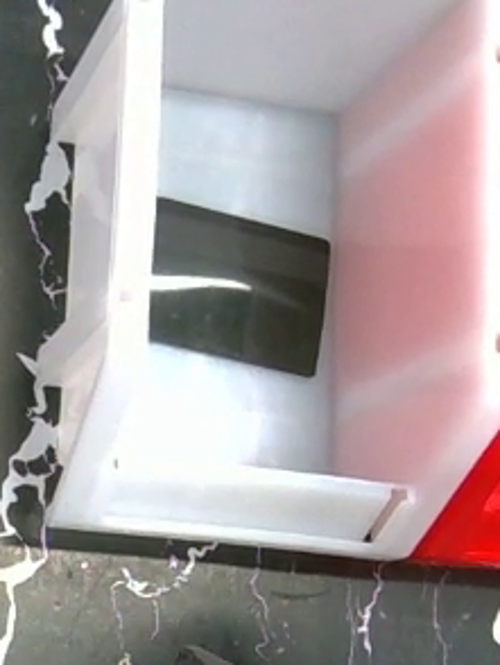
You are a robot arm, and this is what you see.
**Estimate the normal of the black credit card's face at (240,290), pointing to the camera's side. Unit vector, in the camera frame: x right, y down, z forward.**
x=0.46, y=-0.30, z=-0.84

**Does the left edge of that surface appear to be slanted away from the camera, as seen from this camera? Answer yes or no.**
no

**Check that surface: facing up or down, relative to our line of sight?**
up

